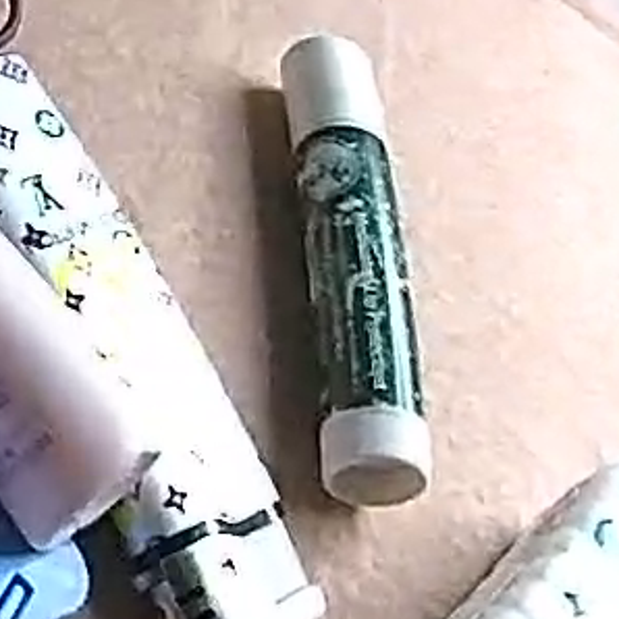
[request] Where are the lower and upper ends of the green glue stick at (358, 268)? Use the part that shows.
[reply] (379, 506) and (314, 34)
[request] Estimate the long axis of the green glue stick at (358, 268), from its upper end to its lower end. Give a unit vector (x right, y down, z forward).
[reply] x=0.06, y=0.84, z=-0.54
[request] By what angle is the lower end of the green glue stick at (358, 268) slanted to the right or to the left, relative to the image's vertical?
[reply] right by 8°
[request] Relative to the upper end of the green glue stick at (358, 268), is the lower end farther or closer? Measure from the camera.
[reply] closer
